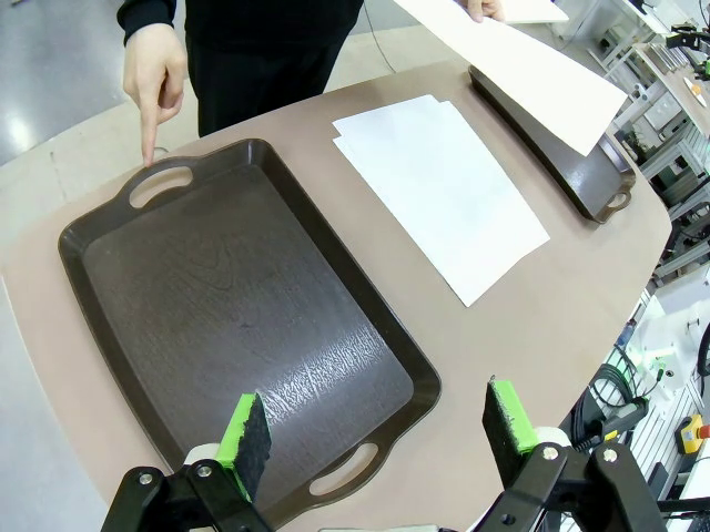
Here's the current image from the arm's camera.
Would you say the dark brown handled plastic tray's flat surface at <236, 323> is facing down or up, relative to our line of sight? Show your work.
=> Normal (right, down, forward): x=0.28, y=-0.39, z=-0.88
Result: Up
